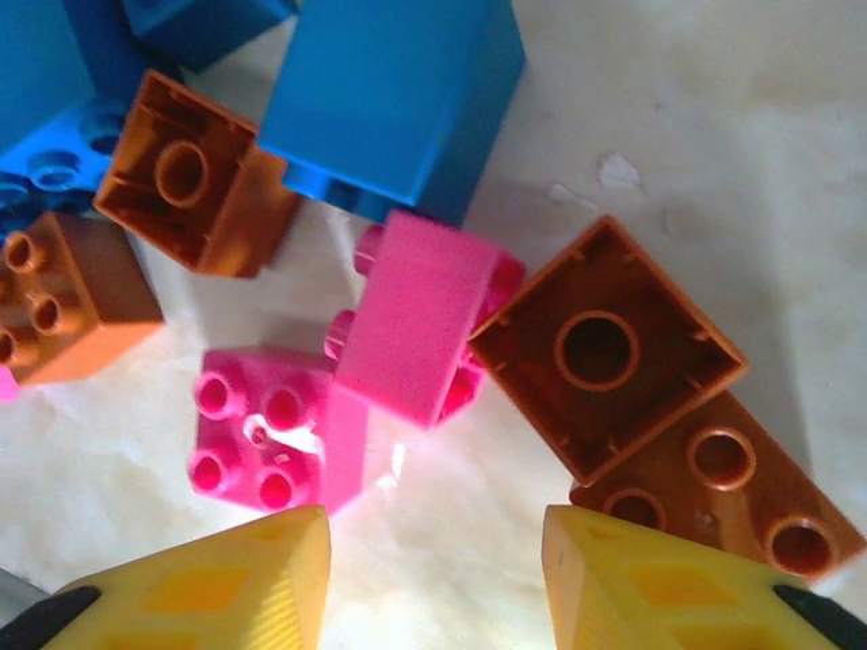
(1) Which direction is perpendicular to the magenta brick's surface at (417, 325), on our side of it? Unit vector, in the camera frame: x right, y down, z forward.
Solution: x=-0.28, y=0.01, z=-0.96
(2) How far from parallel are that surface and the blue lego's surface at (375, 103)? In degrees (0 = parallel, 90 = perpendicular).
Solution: 1 degree
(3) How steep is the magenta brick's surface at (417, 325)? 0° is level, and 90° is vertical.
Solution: 1 degree
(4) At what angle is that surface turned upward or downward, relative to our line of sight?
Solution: down by 1 degree
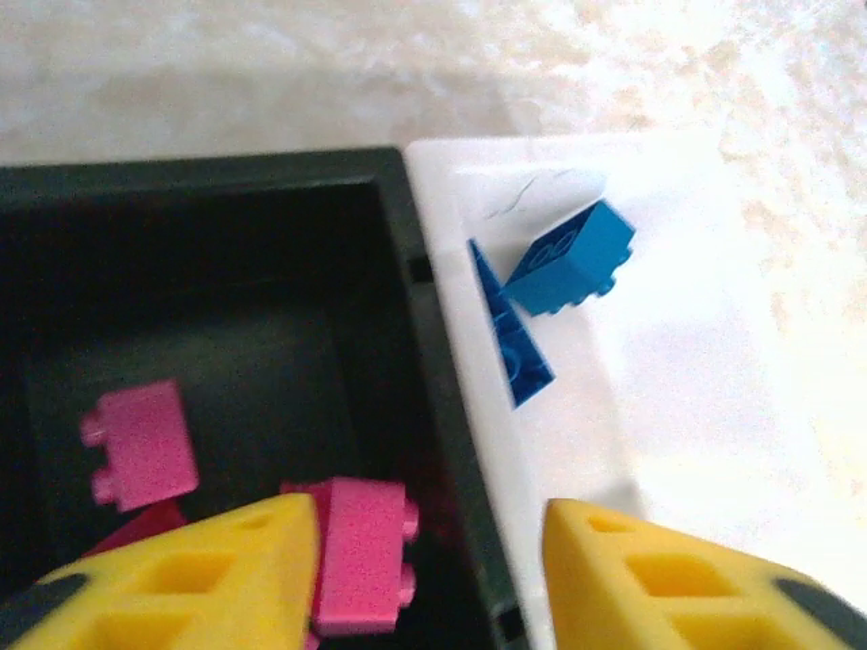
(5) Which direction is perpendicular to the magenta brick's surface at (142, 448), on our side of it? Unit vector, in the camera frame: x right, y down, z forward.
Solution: x=0.40, y=-0.20, z=-0.90
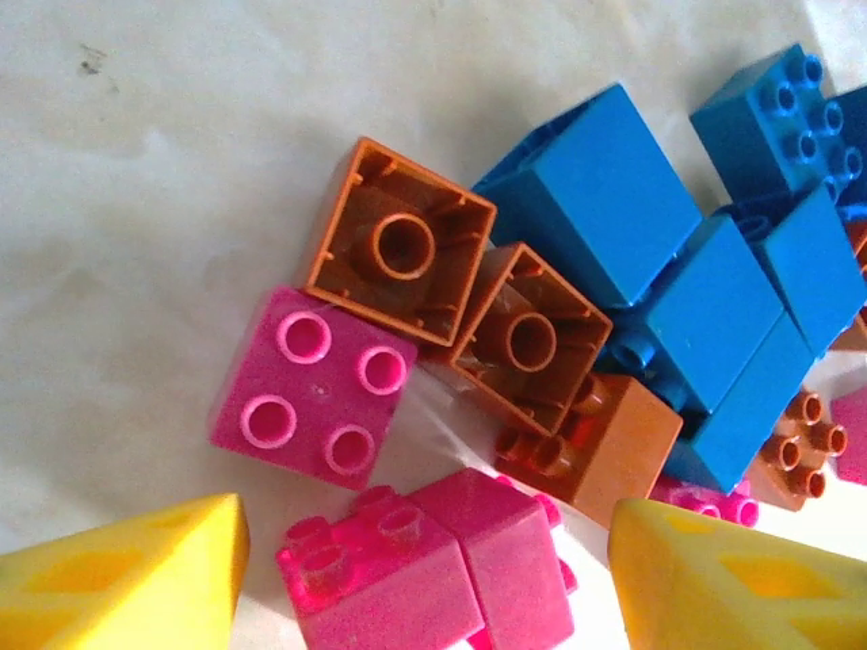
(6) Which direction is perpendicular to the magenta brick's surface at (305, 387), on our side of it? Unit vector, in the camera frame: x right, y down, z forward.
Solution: x=0.43, y=0.02, z=-0.90
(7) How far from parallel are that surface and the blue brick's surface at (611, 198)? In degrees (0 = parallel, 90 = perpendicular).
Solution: 2 degrees
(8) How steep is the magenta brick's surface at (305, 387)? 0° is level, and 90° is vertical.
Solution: 2 degrees
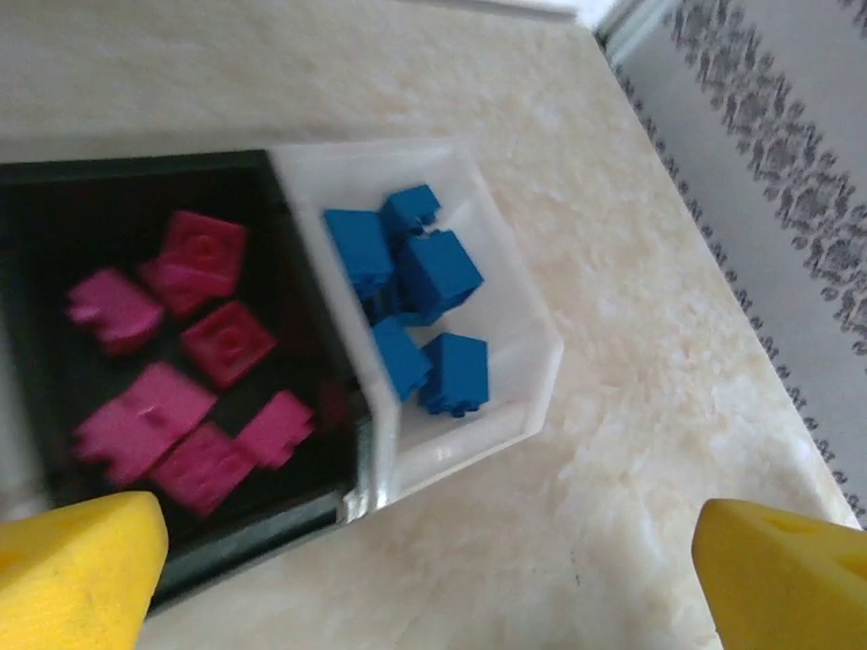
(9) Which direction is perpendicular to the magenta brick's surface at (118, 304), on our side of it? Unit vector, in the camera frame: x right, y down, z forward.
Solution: x=0.46, y=-0.35, z=-0.82
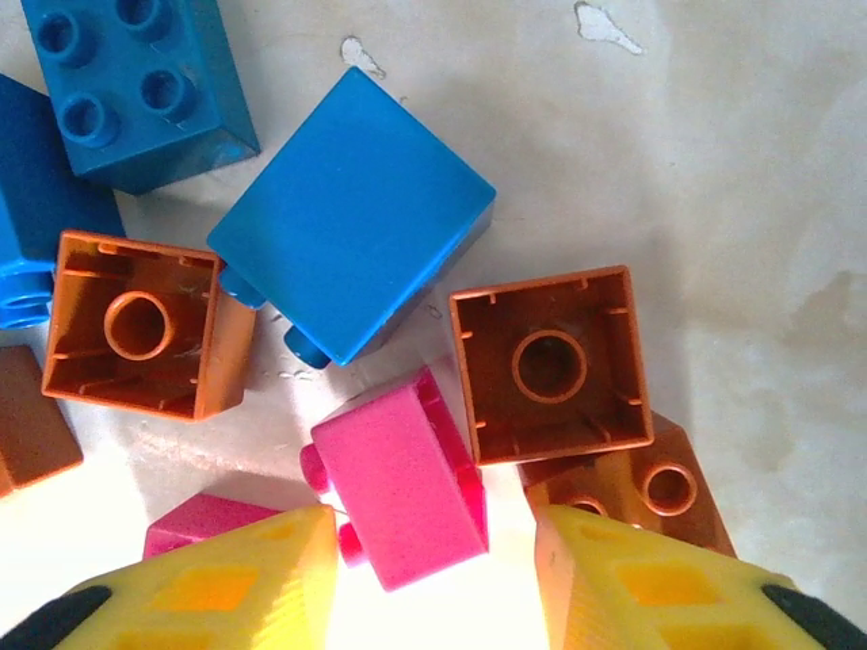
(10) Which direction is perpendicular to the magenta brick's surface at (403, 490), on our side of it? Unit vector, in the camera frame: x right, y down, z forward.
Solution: x=-0.05, y=0.05, z=-1.00
